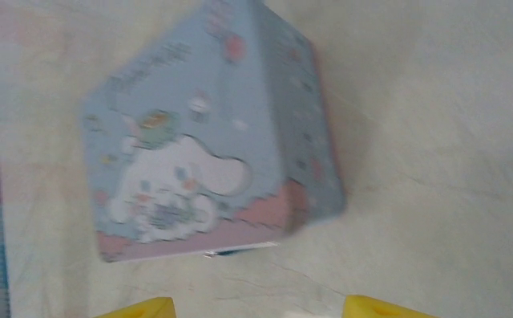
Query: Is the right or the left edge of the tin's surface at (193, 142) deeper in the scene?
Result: Left.
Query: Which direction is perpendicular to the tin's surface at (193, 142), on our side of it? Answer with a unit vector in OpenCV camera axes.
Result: x=-0.58, y=-0.03, z=-0.82
